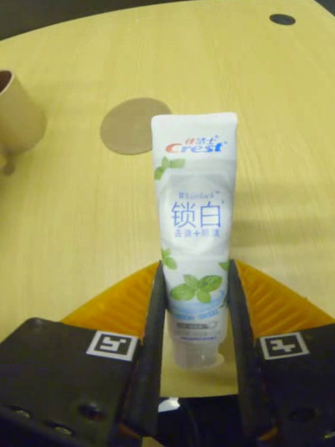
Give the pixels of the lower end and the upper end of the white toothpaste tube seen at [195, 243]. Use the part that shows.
[201, 368] and [191, 113]
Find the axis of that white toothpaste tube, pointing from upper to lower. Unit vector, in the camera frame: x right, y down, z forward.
(0.05, 0.93, 0.36)
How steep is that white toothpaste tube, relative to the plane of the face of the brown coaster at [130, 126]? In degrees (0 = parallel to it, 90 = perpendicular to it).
38°.
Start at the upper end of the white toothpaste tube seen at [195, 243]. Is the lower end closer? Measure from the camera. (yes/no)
No.
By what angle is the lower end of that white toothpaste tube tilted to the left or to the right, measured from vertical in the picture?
Right by 2°.
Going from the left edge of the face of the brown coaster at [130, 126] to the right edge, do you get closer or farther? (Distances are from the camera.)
Closer.
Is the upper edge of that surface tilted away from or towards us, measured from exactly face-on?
Away.
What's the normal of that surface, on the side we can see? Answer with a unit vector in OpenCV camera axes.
(-0.15, -0.28, -0.95)
